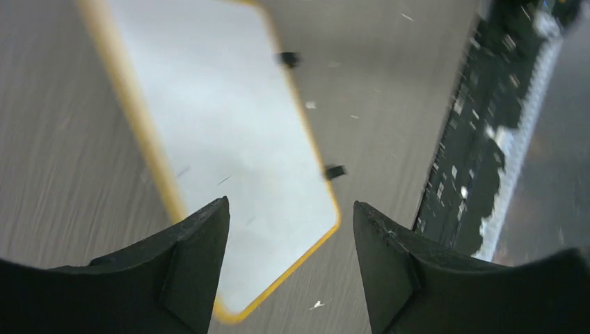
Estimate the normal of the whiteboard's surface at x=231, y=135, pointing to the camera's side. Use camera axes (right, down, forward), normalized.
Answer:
[0.74, -0.16, -0.65]
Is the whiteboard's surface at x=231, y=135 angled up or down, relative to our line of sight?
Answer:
Up
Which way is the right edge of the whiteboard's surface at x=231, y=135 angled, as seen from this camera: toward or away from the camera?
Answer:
Away
